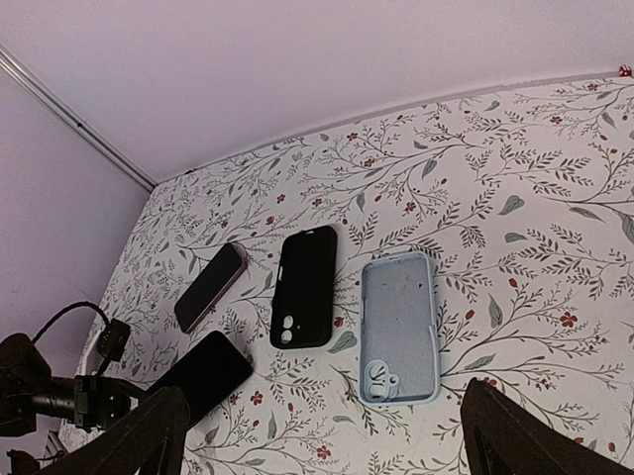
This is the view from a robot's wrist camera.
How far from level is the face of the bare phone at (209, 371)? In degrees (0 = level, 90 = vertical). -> 33 degrees
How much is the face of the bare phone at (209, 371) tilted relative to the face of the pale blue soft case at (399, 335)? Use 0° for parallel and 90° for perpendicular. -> 32 degrees
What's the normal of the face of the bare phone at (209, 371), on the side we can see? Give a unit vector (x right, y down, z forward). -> x=0.01, y=-0.40, z=-0.92
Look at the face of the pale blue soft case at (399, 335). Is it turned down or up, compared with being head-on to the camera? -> up
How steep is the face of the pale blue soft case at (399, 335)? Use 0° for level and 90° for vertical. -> 0 degrees
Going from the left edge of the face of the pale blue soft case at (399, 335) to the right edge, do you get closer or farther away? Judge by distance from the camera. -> closer
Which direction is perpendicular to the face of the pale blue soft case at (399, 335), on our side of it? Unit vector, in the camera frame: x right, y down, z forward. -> x=-0.50, y=-0.51, z=-0.70
